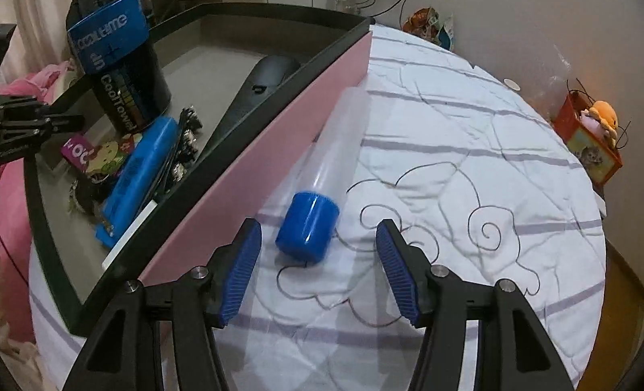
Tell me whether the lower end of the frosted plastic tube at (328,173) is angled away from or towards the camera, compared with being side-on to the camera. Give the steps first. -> Ends: lower (297,259); upper (359,87)
Axis, upper to lower (right, down, forward): [-0.28, 0.78, -0.55]
Result: Towards.
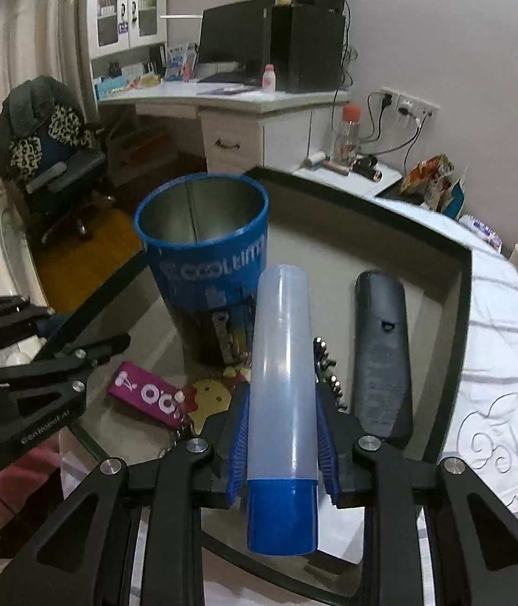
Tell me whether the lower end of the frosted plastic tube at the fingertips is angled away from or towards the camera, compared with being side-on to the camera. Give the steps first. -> Ends: lower (283,555); upper (281,264)
Axis, upper to lower (right, down, forward): [-0.05, 0.75, -0.66]
Result: Towards.
